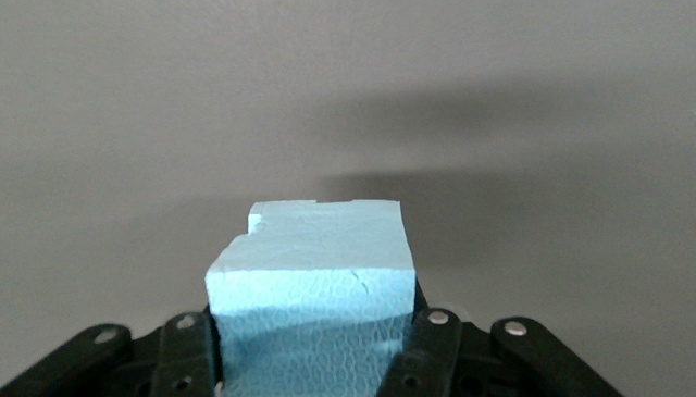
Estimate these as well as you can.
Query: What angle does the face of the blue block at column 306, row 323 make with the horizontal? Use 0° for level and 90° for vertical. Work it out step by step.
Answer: Normal (right, down, forward): [0.05, 0.31, -0.95]
Up: [-0.03, 0.36, -0.93]
Result: 5 deg
